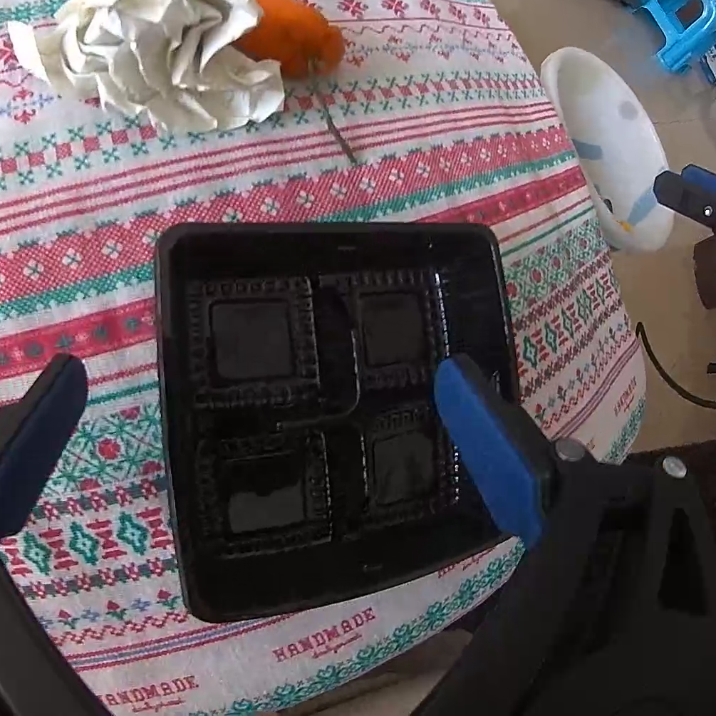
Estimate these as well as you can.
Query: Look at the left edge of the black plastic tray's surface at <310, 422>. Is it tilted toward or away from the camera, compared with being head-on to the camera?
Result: toward
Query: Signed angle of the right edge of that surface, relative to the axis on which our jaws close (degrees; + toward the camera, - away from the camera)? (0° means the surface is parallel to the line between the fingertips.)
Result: -11
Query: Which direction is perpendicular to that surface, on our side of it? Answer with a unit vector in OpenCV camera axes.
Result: x=0.42, y=-0.04, z=-0.91
